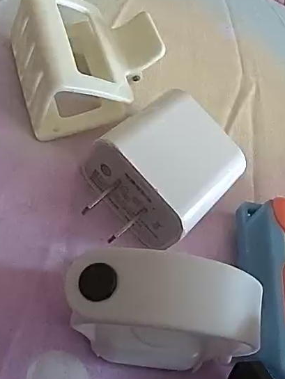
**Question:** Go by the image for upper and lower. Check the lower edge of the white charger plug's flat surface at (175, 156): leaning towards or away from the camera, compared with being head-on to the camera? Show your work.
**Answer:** Normal (right, down, forward): [0.43, -0.39, -0.81]
Result: Towards

